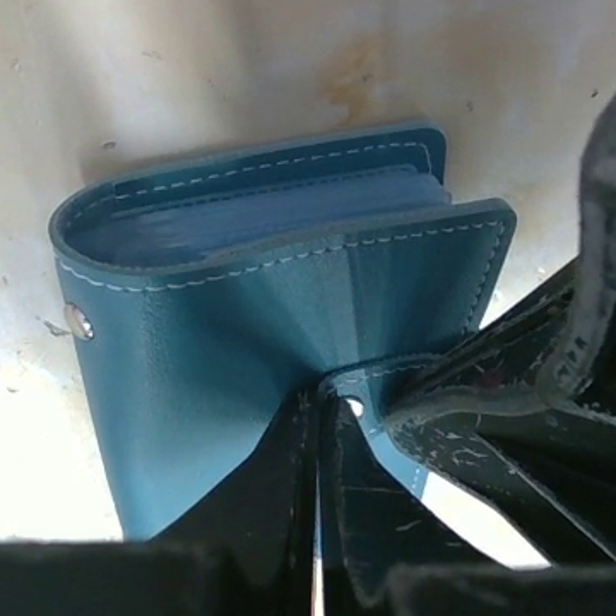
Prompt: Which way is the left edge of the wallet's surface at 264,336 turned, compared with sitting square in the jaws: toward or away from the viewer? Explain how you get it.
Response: Normal (right, down, forward): [0.34, 0.61, -0.71]
Line between the fingertips: [1.00, 0.00, -0.01]
Result: toward

